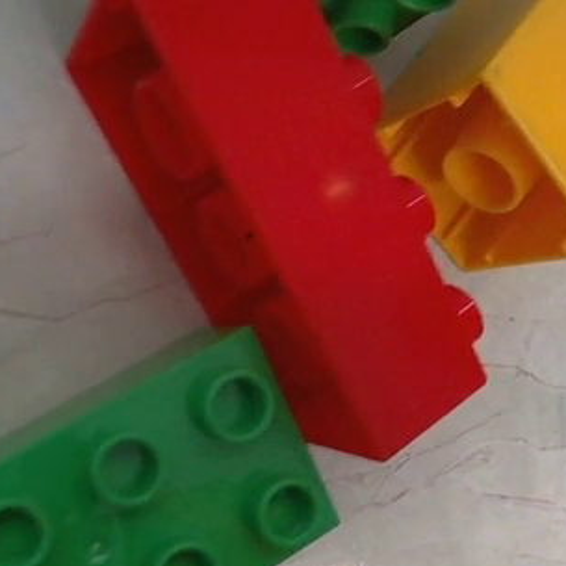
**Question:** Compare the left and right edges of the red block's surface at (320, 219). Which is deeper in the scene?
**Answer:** Right.

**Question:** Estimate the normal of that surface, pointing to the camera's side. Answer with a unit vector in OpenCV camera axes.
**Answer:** (0.41, -0.05, -0.91)

